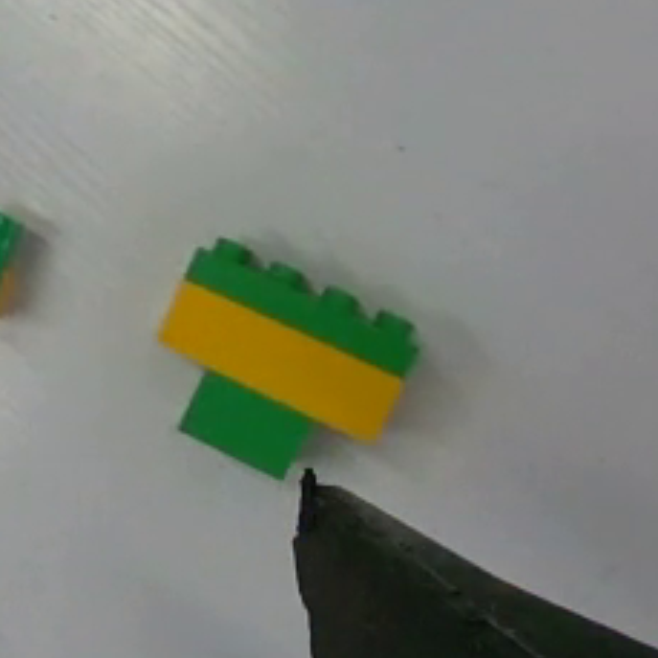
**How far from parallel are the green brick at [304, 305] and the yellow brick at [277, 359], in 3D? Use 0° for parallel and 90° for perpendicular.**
3 deg

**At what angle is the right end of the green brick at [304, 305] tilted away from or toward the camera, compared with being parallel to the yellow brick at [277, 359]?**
Toward by 2 deg

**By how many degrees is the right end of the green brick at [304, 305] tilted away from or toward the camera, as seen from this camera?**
Toward by 3 deg

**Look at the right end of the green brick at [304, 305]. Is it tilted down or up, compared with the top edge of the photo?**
Down

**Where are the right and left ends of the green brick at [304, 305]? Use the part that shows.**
[417, 359] and [195, 253]

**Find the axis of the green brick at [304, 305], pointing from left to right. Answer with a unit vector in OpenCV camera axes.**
(0.89, 0.45, -0.02)

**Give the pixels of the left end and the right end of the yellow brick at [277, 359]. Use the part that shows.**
[169, 308] and [390, 412]

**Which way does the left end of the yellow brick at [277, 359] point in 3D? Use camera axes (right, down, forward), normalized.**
(-0.90, -0.43, -0.02)

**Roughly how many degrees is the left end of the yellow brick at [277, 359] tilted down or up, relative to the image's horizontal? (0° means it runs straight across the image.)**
Up by 25 deg

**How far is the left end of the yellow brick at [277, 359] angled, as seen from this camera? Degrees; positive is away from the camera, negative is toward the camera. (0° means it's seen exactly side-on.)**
0

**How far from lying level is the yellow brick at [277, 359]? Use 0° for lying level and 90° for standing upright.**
0 deg

